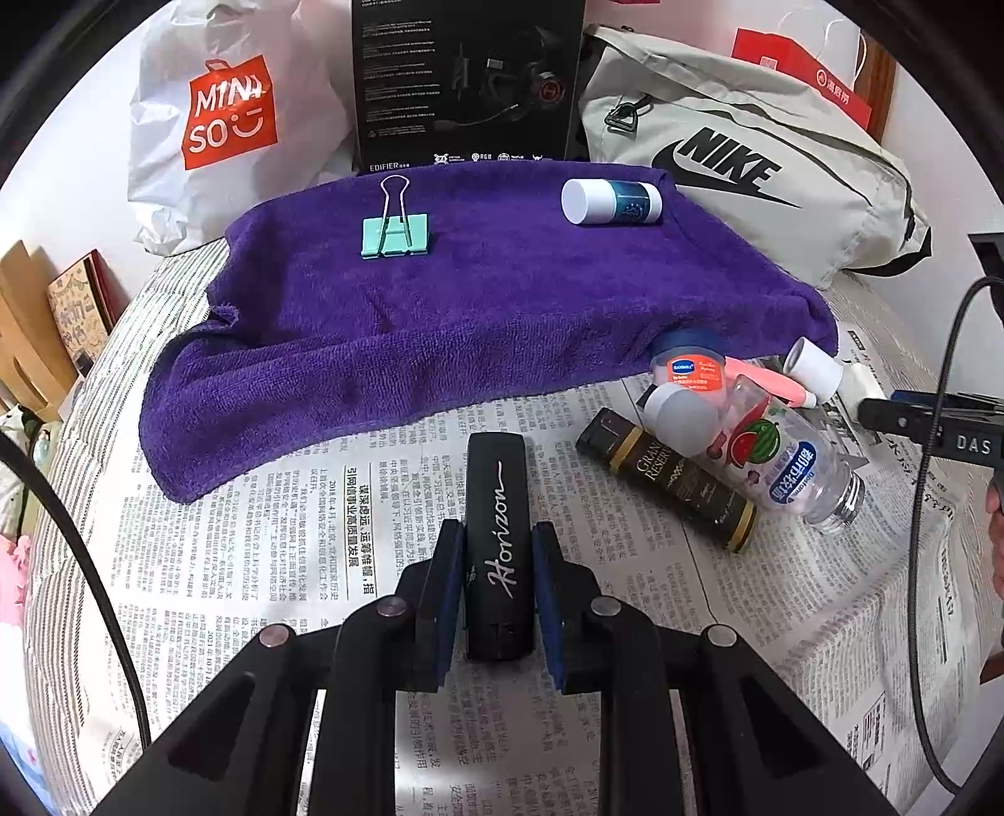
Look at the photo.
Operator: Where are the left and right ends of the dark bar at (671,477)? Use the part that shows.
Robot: (587,423) and (753,532)
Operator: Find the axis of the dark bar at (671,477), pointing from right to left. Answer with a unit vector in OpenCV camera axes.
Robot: x=-0.79, y=-0.50, z=0.36
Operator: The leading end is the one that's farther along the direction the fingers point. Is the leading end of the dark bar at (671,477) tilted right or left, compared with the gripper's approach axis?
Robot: left
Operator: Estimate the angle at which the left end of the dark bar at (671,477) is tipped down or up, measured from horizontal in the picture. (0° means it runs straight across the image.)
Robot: up by 33°
